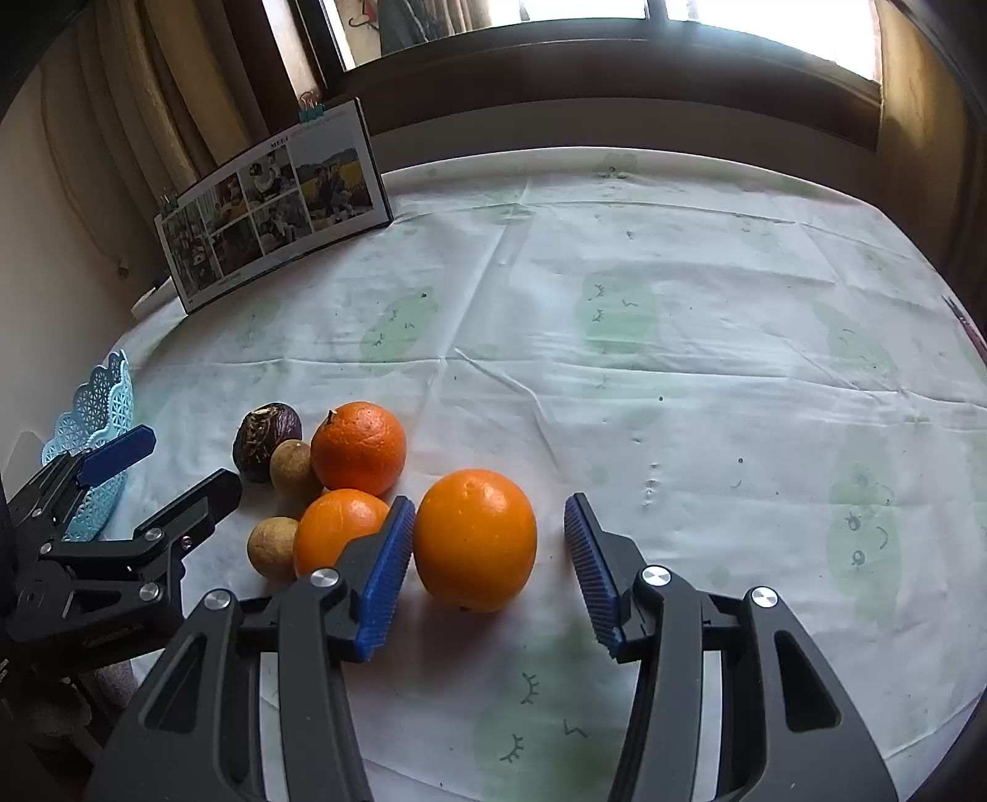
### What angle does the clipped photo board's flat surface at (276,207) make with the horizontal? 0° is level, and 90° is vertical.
72°

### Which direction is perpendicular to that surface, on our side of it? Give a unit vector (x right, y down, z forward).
(0.06, 0.52, -0.85)

